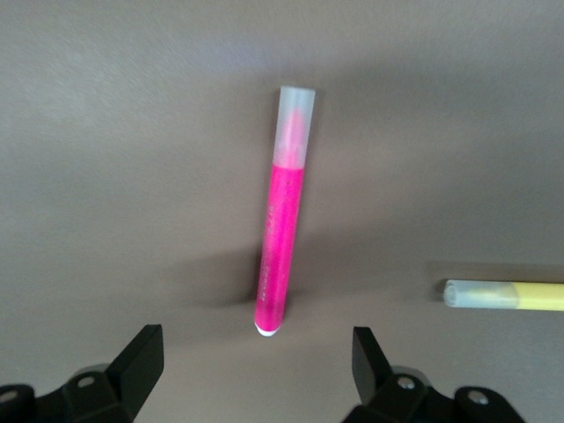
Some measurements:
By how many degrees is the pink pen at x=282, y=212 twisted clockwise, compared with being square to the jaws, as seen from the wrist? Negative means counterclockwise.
8
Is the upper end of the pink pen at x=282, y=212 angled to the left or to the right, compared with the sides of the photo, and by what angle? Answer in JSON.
{"direction": "right", "degrees": 8}
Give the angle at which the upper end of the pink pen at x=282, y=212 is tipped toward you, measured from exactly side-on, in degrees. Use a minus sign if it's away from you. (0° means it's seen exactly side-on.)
22
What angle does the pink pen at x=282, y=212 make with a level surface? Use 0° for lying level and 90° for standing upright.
0°
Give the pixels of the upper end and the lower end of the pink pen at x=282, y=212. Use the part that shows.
x=298, y=87 and x=266, y=336
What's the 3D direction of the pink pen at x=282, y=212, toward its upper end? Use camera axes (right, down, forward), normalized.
x=0.12, y=-0.93, z=-0.33
